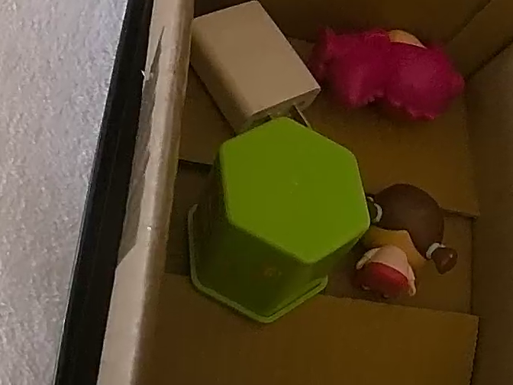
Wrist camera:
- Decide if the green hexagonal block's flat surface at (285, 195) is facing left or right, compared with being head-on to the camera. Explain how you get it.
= Normal (right, down, forward): [0.29, -0.50, -0.82]
Result: right
